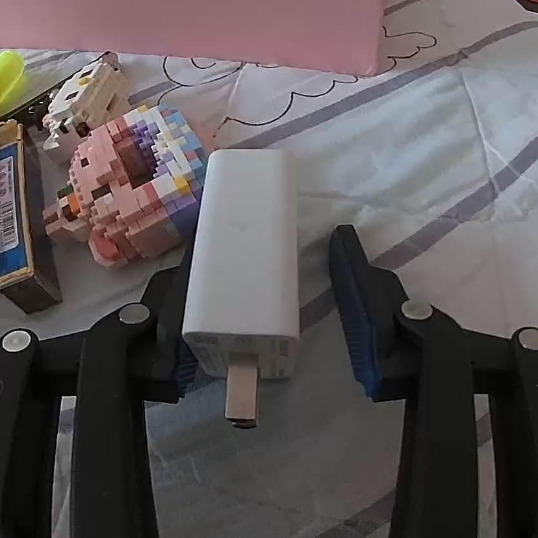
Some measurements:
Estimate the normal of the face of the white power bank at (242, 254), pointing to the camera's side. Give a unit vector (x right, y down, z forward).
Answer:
[-0.02, -0.50, -0.87]
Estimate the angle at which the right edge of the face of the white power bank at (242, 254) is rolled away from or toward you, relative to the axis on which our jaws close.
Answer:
Toward by 1°
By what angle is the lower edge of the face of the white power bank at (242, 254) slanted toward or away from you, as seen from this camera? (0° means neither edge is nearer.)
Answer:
Toward by 32°
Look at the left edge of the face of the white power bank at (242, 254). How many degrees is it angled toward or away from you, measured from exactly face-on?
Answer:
Away by 5°
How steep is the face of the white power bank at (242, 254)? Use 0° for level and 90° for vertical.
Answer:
3°
